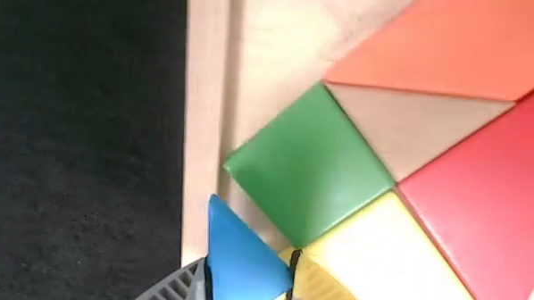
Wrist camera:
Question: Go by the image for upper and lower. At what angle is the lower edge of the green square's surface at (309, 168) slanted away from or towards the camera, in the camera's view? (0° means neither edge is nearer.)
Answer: away by 17 deg

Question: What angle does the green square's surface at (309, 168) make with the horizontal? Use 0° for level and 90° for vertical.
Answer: 3 deg

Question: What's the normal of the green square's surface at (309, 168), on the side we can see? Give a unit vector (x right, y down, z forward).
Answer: (-0.03, 0.25, -0.97)

